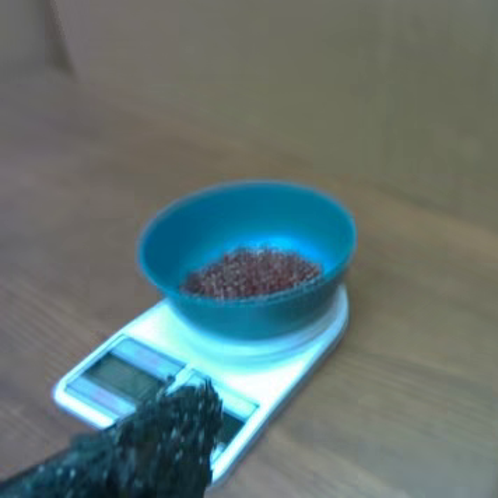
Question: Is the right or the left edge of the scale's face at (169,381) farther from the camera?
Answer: The left edge

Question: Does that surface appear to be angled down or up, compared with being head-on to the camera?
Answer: Up

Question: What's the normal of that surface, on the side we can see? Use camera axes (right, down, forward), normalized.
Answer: x=-0.17, y=-0.73, z=-0.66

